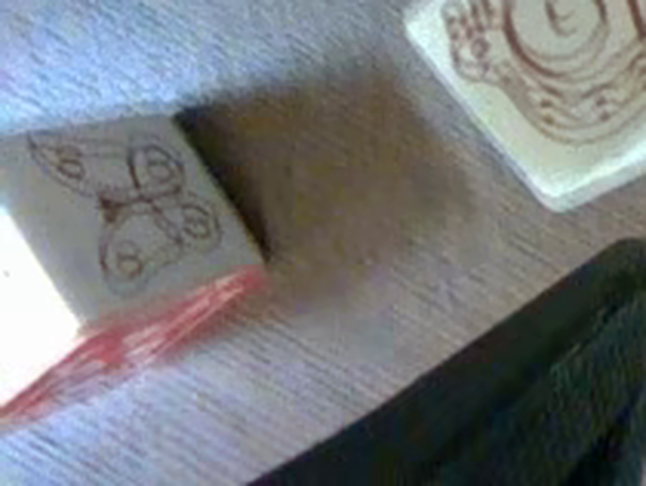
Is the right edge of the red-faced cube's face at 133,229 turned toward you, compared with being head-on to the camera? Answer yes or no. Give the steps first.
Normal (right, down, forward): [0.61, -0.50, -0.61]
Result: No

